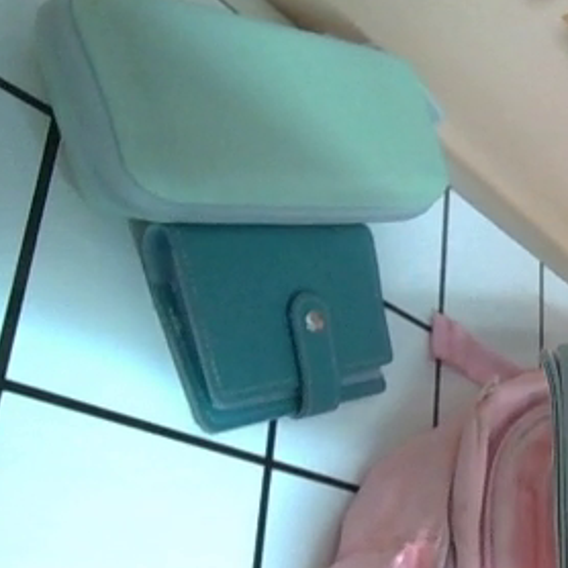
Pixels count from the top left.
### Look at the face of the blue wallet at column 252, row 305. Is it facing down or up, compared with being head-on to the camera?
Up

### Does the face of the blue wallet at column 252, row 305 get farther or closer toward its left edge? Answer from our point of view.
Closer

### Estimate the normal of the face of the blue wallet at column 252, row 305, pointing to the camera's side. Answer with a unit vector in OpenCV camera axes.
x=0.64, y=-0.22, z=-0.74

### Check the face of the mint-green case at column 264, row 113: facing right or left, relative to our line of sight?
Right

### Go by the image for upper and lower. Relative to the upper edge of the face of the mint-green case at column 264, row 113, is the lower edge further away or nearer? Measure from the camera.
Nearer

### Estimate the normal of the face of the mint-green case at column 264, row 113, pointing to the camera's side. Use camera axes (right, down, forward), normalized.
x=0.63, y=-0.28, z=-0.72

